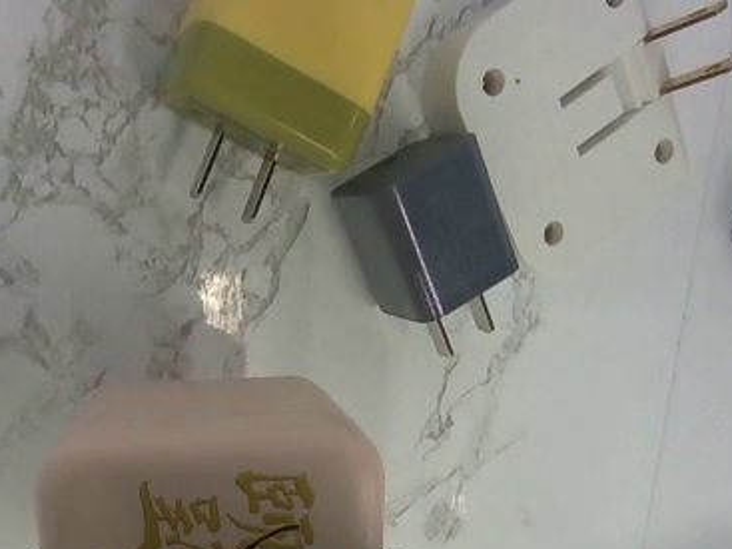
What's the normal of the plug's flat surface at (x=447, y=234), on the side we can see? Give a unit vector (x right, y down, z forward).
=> (0.40, 0.08, -0.91)
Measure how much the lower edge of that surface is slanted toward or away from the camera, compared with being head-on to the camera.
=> away by 3 deg
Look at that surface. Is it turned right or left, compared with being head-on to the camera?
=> right
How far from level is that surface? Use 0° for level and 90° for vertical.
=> 3 deg
